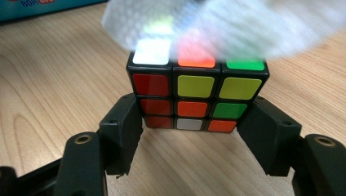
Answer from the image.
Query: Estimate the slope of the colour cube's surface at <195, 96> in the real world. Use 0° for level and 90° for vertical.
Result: 88°
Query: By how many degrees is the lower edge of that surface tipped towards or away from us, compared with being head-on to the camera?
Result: 54° away
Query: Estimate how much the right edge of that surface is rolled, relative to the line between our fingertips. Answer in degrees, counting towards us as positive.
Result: 4
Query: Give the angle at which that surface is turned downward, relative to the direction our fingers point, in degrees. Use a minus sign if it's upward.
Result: 36
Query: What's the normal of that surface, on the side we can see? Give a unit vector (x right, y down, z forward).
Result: x=-0.07, y=0.81, z=-0.58
